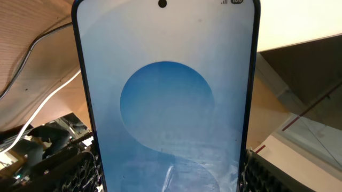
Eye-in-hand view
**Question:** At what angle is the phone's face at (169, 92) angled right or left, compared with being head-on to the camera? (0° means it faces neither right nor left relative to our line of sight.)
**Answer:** Left by 3 degrees.

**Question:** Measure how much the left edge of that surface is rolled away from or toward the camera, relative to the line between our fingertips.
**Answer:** Away from the camera by 1 degree.

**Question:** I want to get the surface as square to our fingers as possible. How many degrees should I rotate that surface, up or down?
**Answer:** Turn it down by 8 degrees.

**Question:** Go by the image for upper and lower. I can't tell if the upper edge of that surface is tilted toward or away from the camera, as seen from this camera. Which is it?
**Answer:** Toward the camera.

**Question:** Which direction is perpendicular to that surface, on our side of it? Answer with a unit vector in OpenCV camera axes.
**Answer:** x=-0.04, y=0.31, z=-0.95

